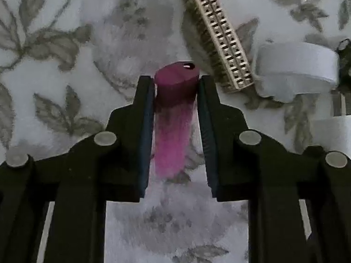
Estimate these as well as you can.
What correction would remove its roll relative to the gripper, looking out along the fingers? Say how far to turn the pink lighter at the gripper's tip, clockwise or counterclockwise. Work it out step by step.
Ends: lower (168, 178); upper (178, 61)
Axis, upper to lower (right, down, forward): (-0.07, 0.76, 0.64)
Fingers: (-0.02, -0.63, 0.77)
Result: turn it CCW by 3 deg
